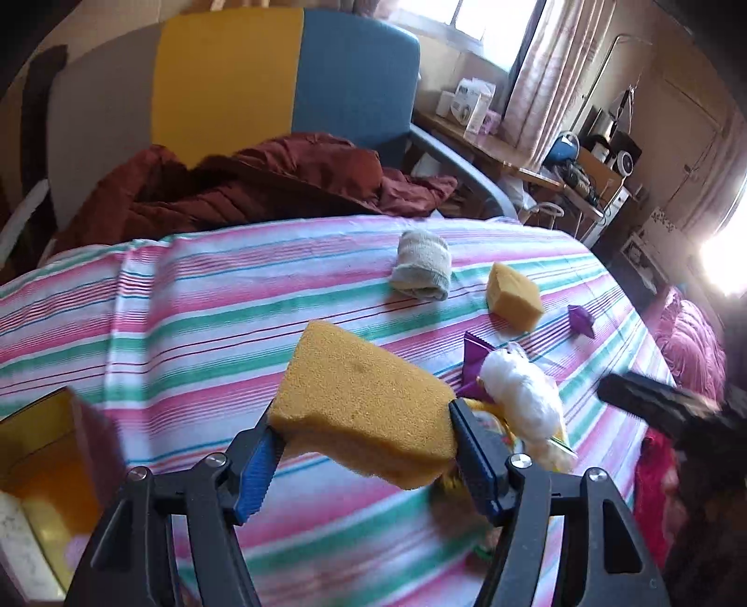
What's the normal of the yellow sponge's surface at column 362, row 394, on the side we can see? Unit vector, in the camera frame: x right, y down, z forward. x=0.24, y=-0.76, z=-0.60
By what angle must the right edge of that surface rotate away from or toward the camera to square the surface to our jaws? Turn it toward the camera by 13 degrees.
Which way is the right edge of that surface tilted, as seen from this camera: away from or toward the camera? Away.
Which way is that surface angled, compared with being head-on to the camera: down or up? Up.
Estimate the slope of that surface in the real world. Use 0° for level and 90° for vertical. 10 degrees.
